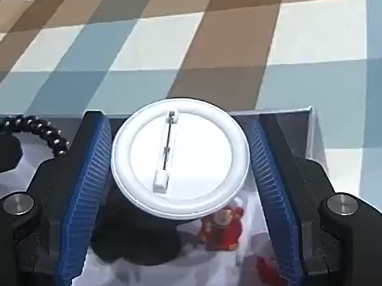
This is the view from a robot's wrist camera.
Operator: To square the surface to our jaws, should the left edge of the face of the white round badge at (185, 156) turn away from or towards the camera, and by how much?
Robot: Turn it 1 degree away from the camera
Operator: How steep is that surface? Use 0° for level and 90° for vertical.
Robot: 24 degrees
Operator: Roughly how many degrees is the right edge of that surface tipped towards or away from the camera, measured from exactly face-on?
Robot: 1 degree away from the camera
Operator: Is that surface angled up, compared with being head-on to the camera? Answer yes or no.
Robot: Yes
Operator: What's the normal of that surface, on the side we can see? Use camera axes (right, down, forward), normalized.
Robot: [0.03, -0.50, -0.87]
